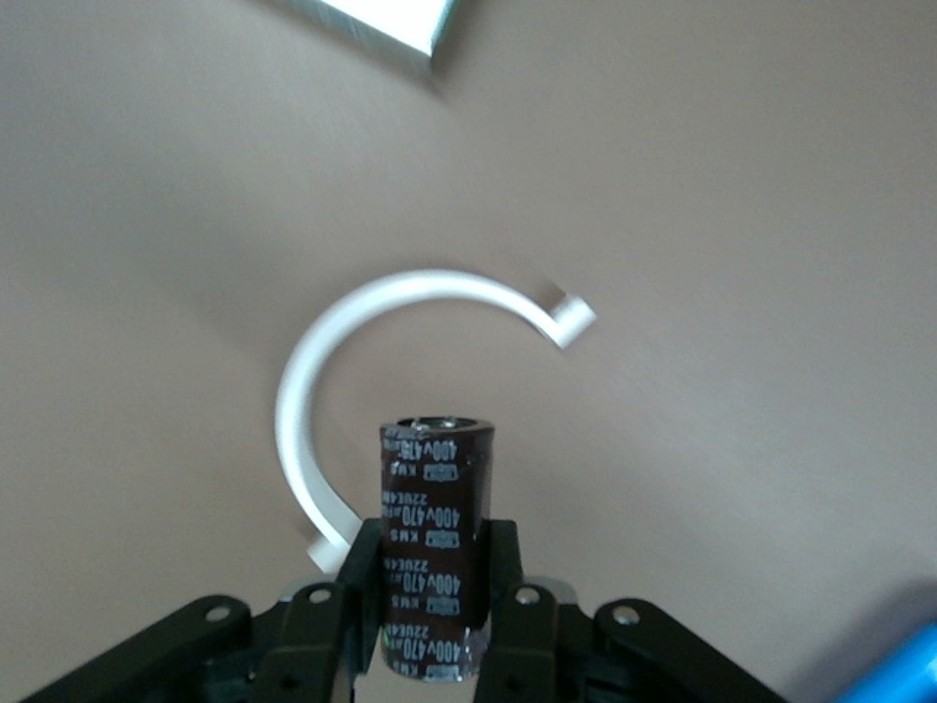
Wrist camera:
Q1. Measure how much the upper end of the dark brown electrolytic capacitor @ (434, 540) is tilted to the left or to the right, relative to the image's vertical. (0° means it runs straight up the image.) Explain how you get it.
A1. Ends: upper (438, 416); lower (430, 681)
Result: right by 2 degrees

